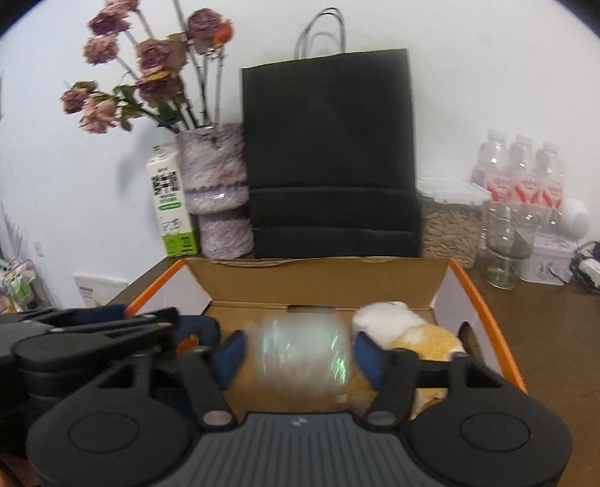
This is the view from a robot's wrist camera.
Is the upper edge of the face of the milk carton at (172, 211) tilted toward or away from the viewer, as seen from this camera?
Toward the viewer.
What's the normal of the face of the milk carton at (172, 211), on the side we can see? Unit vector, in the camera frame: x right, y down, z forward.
[-0.02, 0.36, -0.93]
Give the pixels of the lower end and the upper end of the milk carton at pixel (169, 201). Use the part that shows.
(182, 257) and (159, 144)
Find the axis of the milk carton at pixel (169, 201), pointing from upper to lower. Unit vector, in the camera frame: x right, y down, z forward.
[0.08, 0.93, 0.35]
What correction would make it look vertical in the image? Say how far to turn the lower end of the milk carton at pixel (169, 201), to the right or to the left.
Turn it 11° to the left.
